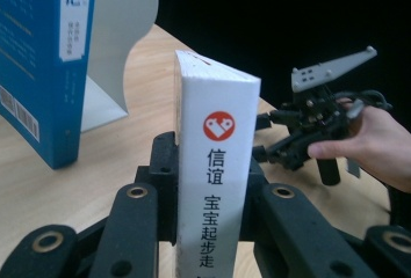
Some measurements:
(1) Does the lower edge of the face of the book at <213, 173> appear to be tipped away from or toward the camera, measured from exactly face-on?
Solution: Away.
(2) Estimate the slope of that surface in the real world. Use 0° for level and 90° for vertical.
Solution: 67°.
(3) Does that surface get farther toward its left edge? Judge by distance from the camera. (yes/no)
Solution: No.
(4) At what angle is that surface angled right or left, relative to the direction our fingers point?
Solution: 1° left.
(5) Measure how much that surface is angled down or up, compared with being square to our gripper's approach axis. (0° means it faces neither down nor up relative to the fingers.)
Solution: 2° down.
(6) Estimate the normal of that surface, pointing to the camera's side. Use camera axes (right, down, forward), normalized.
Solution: (0.12, 0.33, -0.94)
